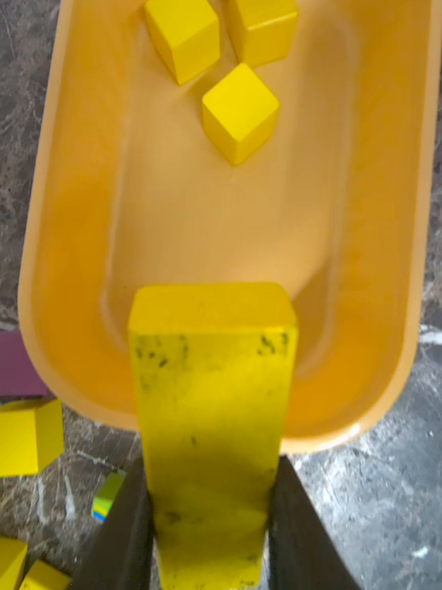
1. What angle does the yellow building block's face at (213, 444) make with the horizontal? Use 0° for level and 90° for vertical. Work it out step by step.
Normal (right, down, forward): x=0.06, y=0.52, z=-0.85
Up: x=0.00, y=-0.03, z=-1.00
Result: 33 deg.
